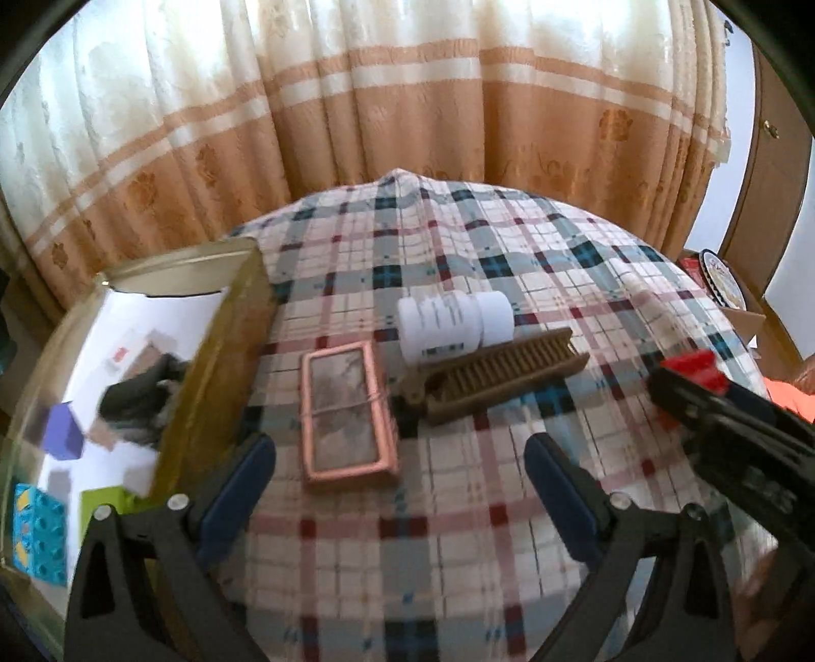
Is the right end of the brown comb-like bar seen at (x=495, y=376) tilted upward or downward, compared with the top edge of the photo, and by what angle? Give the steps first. Ends: right (x=586, y=343); left (x=403, y=405)
Result: 19° up
